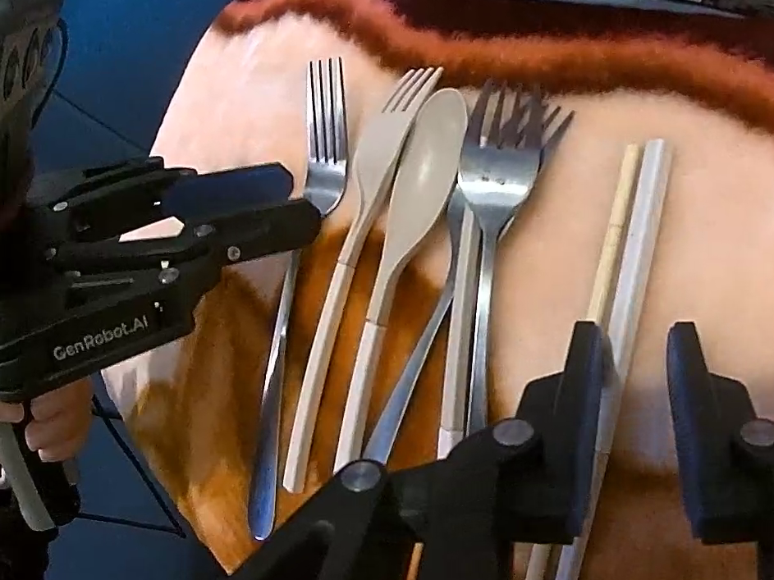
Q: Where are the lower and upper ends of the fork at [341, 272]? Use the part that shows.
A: [297, 493] and [421, 59]
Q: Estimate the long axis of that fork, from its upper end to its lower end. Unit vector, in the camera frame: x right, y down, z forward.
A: [-0.29, 0.96, 0.02]
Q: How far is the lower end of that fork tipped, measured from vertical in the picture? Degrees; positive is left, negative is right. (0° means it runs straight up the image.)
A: 16
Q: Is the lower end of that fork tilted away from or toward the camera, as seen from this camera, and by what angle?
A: 1 degree away
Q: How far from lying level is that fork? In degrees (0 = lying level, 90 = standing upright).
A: 1 degree
